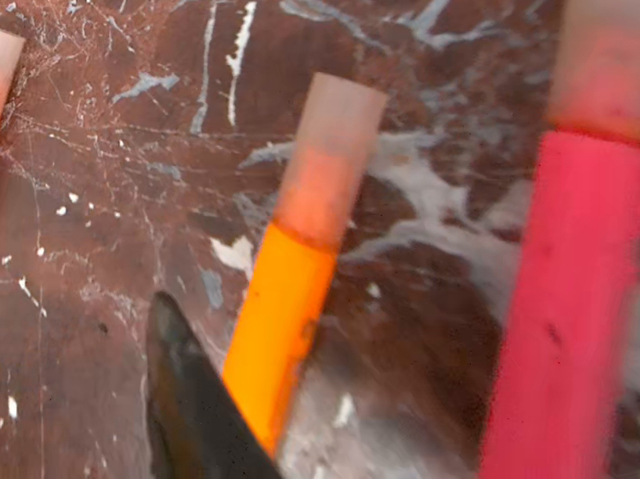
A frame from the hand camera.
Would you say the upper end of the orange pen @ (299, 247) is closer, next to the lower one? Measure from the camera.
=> Yes.
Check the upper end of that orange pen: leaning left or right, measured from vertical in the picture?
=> Right.
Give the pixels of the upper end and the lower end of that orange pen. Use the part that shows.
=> (355, 82) and (237, 430)
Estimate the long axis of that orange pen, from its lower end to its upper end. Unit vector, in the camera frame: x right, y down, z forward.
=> x=0.38, y=-0.91, z=-0.17
